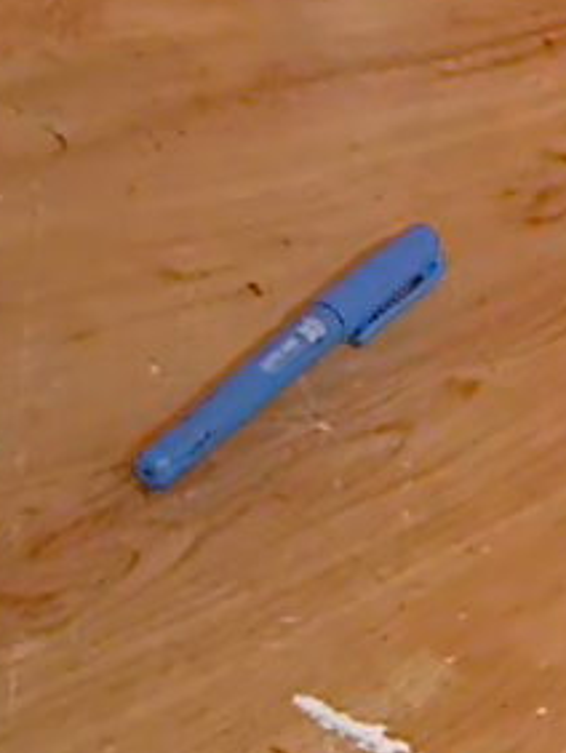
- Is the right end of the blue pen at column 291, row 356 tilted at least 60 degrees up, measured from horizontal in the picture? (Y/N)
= N
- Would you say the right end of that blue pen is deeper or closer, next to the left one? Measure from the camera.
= Deeper
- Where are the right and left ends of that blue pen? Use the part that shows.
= column 438, row 239 and column 135, row 479
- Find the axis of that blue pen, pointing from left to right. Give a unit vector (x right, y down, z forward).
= [0.55, -0.45, 0.70]
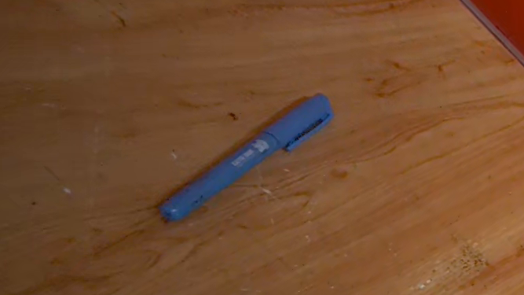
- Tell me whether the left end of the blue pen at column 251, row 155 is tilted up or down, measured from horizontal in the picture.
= Down
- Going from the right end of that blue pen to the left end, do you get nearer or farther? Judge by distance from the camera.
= Nearer
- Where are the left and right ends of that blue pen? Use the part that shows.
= column 160, row 216 and column 330, row 101
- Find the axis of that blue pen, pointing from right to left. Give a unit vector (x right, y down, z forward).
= [-0.59, 0.52, -0.62]
